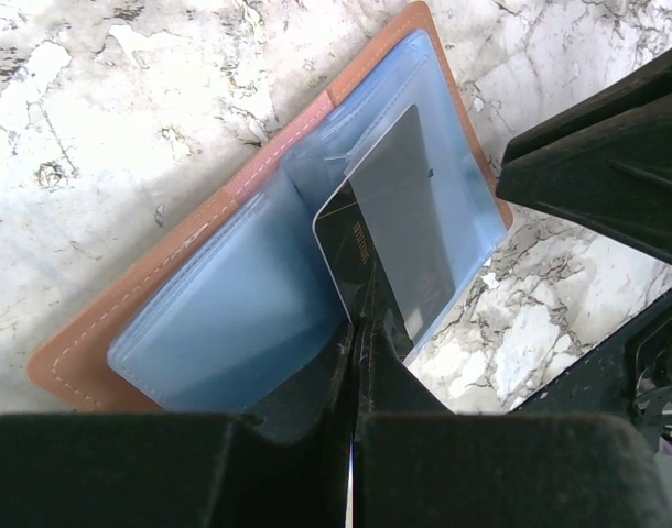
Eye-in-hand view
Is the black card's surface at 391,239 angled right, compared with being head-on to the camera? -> yes
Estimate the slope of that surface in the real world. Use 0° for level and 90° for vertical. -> 14 degrees
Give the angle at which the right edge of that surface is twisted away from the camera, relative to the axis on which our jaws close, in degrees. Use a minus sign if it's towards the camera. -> 53
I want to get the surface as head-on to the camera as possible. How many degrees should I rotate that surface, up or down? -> turn it 8 degrees up
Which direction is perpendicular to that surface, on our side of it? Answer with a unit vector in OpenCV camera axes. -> x=0.75, y=0.11, z=-0.66
